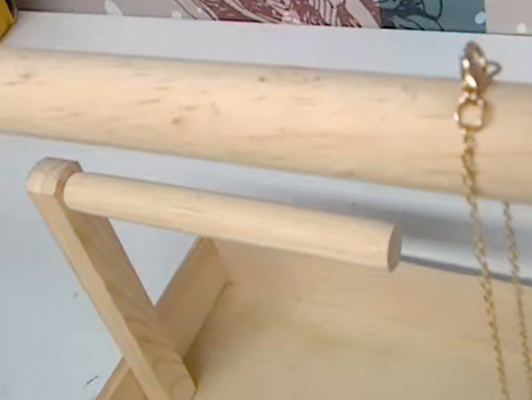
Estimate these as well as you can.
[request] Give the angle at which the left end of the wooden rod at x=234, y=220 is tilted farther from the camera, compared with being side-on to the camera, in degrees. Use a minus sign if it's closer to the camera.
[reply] 31
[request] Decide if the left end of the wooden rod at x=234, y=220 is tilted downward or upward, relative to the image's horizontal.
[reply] up
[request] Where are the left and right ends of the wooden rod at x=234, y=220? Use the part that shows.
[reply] x=62, y=188 and x=400, y=250
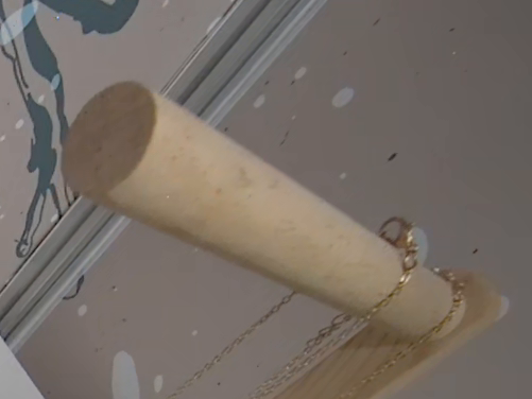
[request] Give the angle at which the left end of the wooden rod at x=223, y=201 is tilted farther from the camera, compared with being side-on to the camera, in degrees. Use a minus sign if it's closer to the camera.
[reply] -64
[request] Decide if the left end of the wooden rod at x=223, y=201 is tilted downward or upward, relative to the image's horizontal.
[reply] up
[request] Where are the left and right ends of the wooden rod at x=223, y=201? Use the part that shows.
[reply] x=76, y=117 and x=387, y=294
